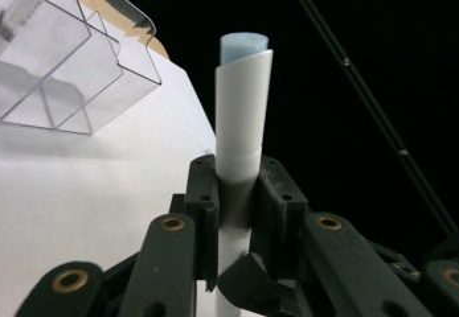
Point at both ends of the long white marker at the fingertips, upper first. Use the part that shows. (245, 32) and (231, 275)
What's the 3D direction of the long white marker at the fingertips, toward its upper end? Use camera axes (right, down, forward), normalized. [0.04, -0.90, -0.44]
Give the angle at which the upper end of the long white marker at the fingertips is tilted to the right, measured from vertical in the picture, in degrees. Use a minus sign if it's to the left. 3
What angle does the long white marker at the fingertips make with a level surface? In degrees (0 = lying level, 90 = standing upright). 36°
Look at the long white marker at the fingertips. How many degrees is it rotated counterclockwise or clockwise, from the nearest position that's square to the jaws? 0°
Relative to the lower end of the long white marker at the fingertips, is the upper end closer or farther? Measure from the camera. closer
